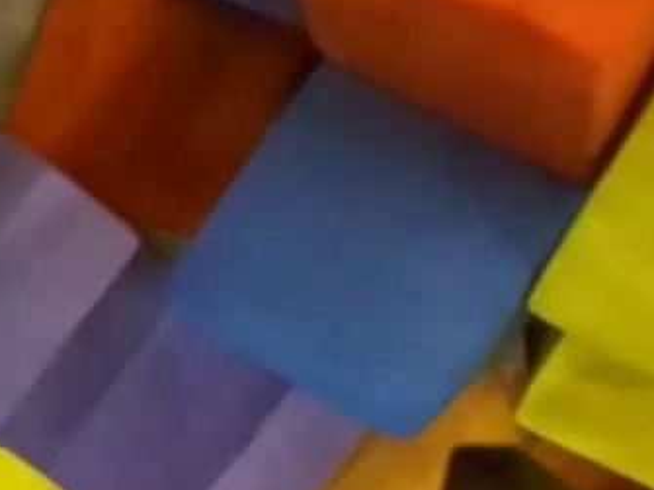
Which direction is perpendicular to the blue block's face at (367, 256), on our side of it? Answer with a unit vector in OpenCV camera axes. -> [-0.01, -0.21, -0.98]
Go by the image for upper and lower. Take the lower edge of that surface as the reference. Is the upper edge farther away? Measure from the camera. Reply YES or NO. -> YES
